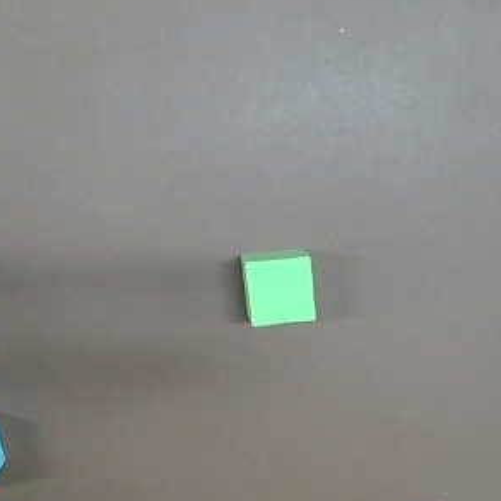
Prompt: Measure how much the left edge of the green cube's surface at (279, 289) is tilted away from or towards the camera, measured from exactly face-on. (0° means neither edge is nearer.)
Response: towards the camera by 4 deg

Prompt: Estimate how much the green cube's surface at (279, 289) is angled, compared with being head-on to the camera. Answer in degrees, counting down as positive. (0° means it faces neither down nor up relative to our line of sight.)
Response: 11

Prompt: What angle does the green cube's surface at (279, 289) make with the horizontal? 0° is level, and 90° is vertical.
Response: 1 deg

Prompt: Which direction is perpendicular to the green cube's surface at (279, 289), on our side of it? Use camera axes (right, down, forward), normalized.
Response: [0.02, 0.13, -0.99]

